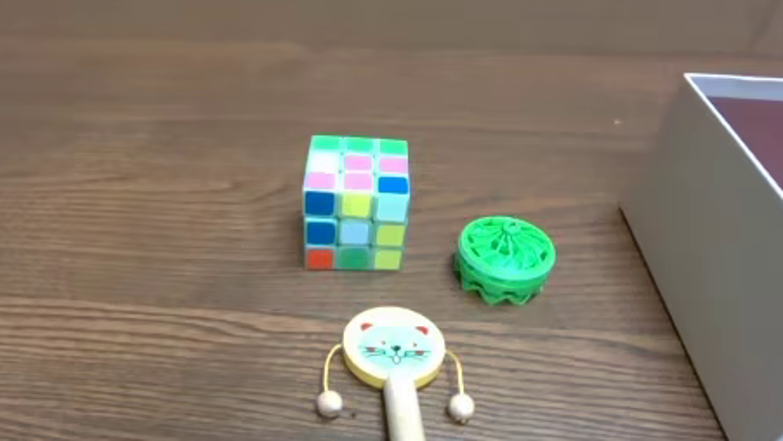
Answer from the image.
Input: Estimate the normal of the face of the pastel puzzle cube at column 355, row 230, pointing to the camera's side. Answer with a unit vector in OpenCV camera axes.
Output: [0.03, 0.62, -0.78]
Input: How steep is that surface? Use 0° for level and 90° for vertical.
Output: 90°
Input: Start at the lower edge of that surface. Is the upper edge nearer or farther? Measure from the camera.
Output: Nearer
